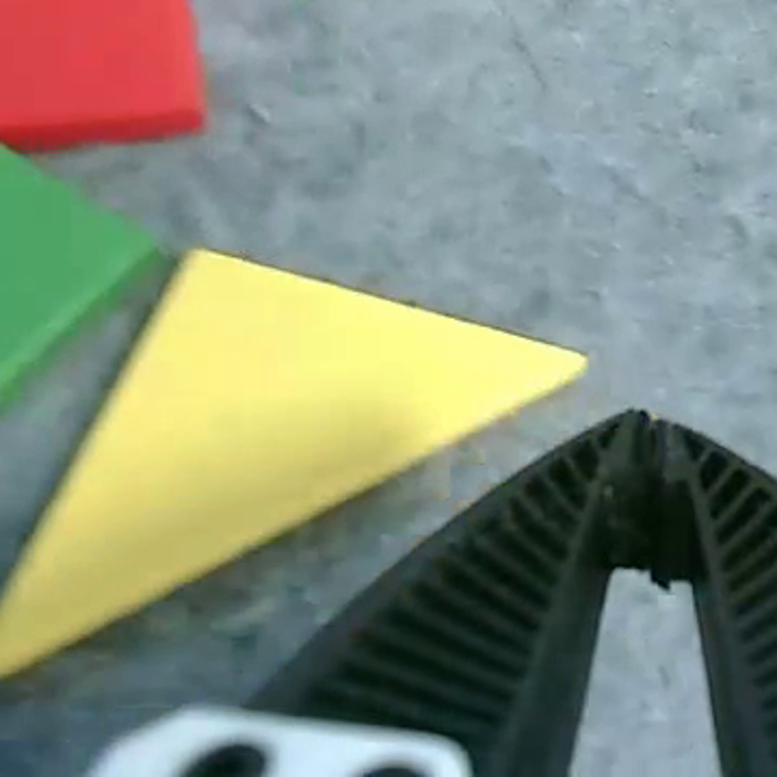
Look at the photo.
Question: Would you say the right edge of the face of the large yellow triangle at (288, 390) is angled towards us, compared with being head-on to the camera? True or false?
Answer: True.

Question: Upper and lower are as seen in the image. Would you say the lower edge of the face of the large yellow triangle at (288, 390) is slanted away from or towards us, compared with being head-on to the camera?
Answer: Towards.

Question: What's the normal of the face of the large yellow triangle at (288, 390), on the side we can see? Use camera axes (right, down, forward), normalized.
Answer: x=-0.13, y=-0.15, z=-0.98

